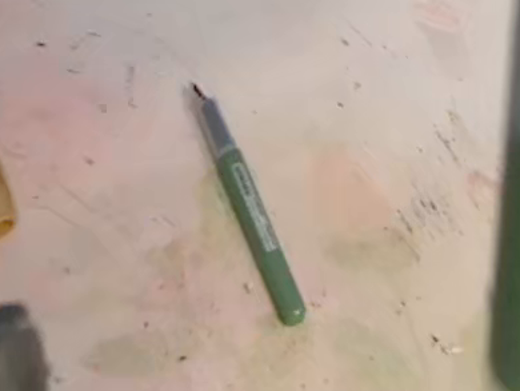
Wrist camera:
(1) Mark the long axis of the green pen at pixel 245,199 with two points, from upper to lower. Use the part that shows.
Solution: 195,83 and 297,323
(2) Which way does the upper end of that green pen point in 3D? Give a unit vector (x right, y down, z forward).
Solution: [-0.41, -0.79, 0.46]
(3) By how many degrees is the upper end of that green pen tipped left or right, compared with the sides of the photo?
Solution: 23 deg left
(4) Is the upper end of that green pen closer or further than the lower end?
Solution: further
